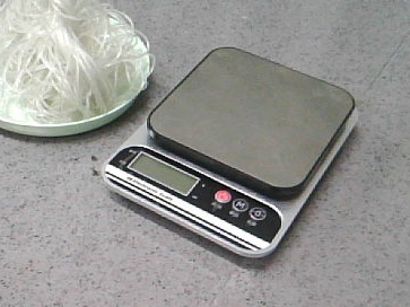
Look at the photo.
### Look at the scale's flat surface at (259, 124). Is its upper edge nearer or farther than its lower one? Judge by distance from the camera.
Farther

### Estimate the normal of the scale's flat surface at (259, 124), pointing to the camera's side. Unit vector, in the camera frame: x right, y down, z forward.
[0.14, -0.72, -0.68]

